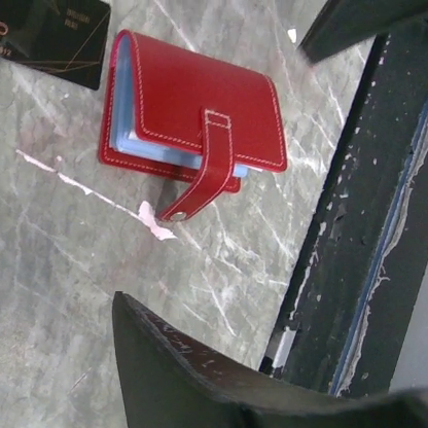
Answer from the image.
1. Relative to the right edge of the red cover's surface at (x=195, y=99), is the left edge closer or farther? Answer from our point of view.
closer
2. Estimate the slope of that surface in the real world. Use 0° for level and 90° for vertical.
19 degrees
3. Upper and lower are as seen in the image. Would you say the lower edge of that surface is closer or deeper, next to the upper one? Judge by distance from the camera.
closer
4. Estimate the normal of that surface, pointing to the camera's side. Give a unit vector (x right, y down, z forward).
(0.64, -0.36, -0.67)
